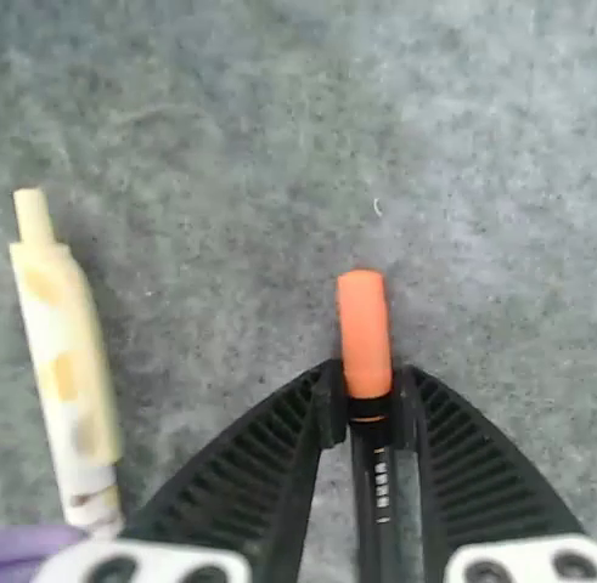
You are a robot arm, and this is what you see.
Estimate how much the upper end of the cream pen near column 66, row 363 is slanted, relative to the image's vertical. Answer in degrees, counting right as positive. -11
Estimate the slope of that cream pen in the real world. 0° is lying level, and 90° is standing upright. 0 deg.
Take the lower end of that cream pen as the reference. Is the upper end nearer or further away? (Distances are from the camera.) Nearer.
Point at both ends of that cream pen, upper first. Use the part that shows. column 34, row 189 and column 100, row 538
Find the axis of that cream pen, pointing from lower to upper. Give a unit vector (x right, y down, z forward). x=-0.14, y=-0.99, z=-0.08
